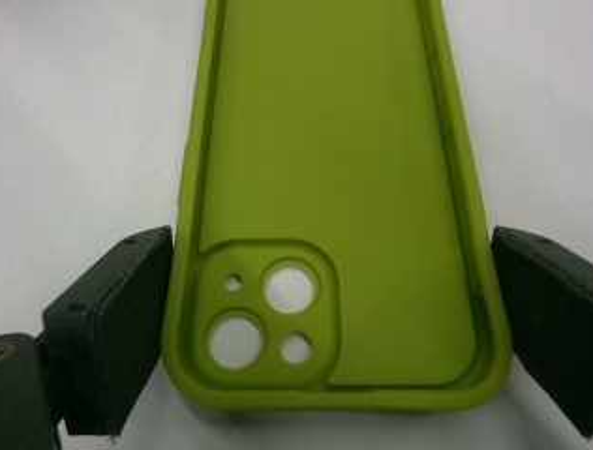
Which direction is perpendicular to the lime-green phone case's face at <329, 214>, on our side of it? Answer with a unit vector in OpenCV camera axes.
[0.00, -0.39, -0.92]
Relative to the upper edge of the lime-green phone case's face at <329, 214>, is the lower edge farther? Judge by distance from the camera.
No
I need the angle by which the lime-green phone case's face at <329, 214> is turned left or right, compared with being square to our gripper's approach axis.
Left by 1 deg
